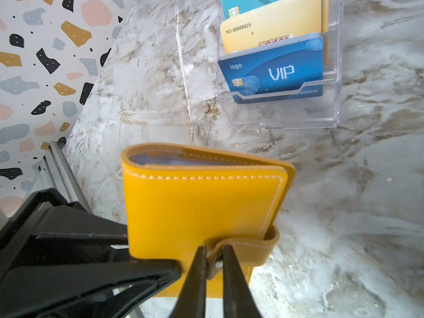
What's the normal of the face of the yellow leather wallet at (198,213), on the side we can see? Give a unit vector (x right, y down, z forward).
[0.03, 0.59, -0.81]

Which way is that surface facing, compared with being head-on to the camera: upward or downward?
down

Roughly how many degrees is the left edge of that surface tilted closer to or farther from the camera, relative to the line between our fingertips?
closer by 2°

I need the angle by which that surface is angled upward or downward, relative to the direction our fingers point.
down by 6°

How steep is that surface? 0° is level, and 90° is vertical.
56°

